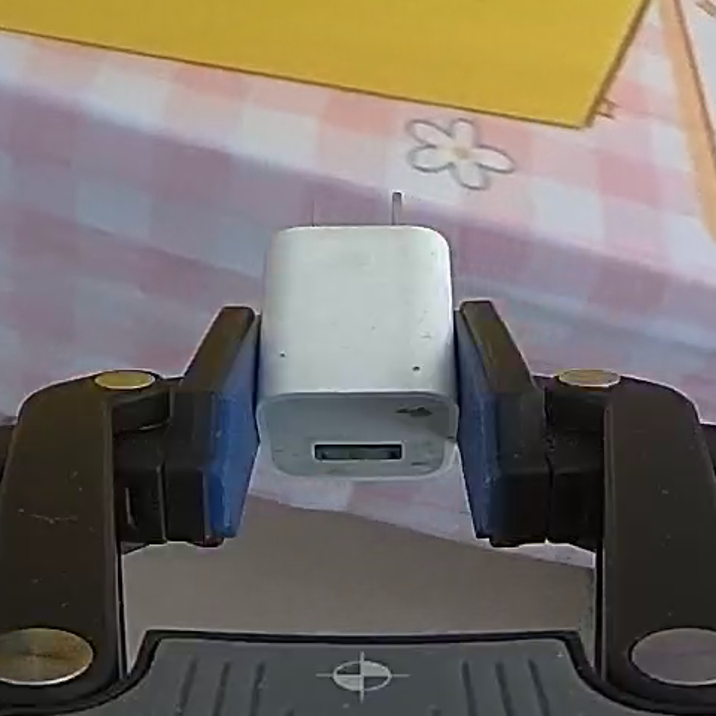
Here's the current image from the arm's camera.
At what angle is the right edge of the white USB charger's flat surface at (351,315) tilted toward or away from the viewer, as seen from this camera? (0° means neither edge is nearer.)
Toward the viewer by 5 degrees.
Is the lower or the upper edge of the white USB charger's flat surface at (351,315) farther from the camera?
The upper edge.
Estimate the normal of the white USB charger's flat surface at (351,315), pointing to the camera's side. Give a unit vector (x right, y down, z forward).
x=-0.06, y=-0.57, z=-0.82
